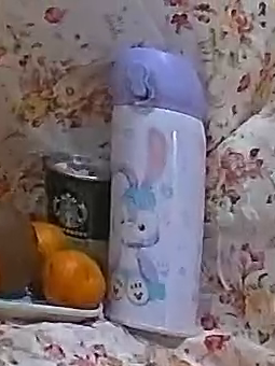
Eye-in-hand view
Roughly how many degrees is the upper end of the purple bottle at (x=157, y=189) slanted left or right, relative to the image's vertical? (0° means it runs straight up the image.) 0 deg
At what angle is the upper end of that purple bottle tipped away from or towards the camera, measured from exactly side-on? 4 deg away
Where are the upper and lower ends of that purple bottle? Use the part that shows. (x=152, y=46) and (x=151, y=335)
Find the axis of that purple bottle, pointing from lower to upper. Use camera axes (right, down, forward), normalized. x=0.08, y=-0.99, z=0.08
